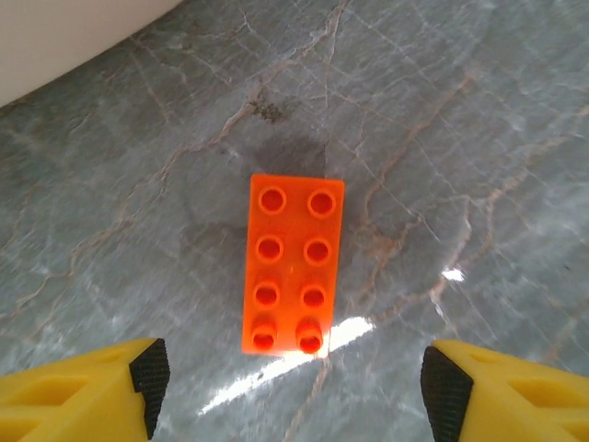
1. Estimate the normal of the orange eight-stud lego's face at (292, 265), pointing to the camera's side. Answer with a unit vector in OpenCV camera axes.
[0.01, 0.15, -0.99]
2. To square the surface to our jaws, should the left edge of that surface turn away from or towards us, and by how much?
Turn it 1° away from us.
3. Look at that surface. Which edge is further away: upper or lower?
The lower edge.
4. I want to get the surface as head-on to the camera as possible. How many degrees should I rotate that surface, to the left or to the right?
0°.
